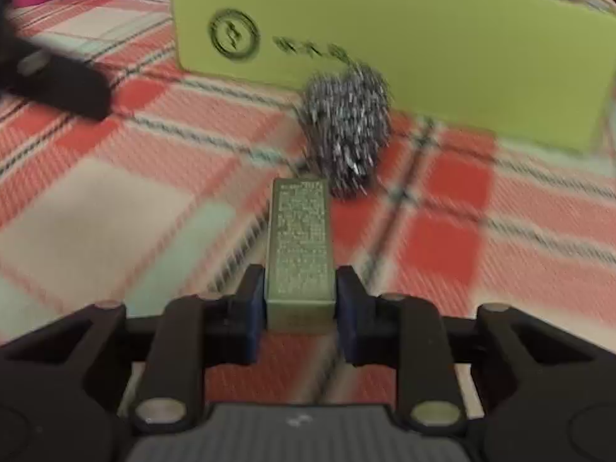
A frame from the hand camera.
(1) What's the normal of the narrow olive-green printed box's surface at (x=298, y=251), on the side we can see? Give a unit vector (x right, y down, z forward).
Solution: [0.02, -0.75, -0.67]
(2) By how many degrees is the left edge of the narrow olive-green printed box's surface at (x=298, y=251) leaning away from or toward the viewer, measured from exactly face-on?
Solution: 1° toward
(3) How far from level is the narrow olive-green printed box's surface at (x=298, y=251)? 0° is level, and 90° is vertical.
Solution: 4°
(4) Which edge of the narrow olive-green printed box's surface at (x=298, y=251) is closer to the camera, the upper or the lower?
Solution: lower
